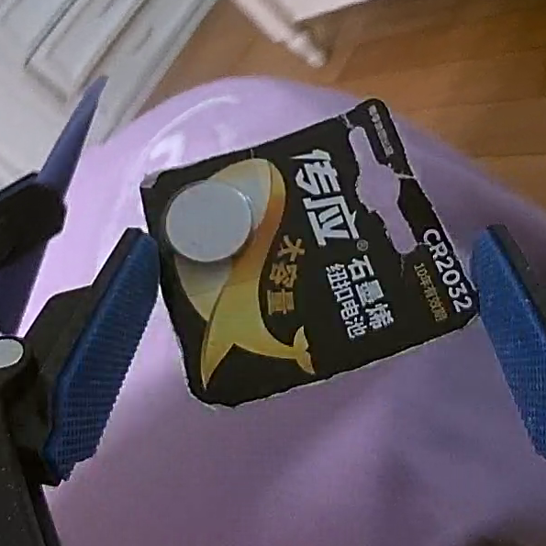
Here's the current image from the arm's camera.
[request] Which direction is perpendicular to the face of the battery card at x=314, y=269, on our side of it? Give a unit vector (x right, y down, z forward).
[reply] [-0.10, -0.18, -0.98]
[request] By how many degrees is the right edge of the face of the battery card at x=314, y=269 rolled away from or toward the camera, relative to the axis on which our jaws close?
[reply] Toward by 2 deg
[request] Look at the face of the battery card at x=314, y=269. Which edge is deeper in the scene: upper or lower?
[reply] Upper
